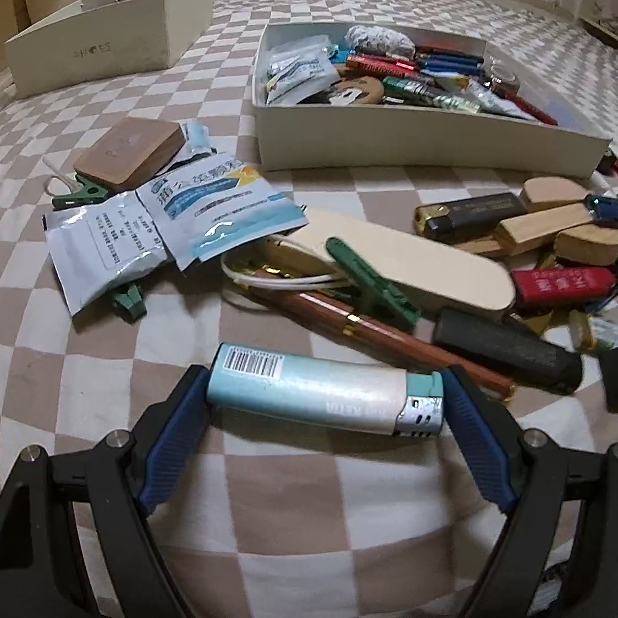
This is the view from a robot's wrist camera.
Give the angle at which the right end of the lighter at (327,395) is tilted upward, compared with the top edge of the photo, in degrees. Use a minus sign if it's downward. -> -10
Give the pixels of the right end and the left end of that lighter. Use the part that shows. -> (445,412) and (210,368)
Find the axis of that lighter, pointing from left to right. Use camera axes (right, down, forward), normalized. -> (0.98, 0.18, -0.12)
